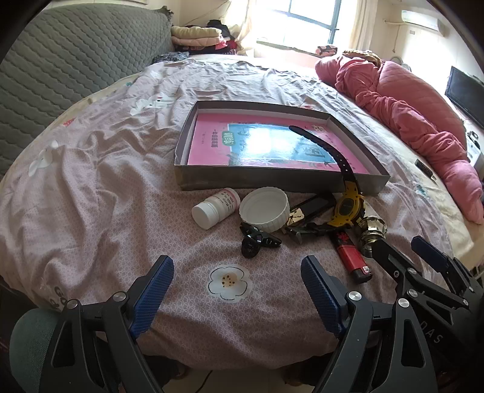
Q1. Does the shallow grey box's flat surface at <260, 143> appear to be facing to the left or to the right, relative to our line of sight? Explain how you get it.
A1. Normal (right, down, forward): (0.09, -0.68, -0.73)
Result: right

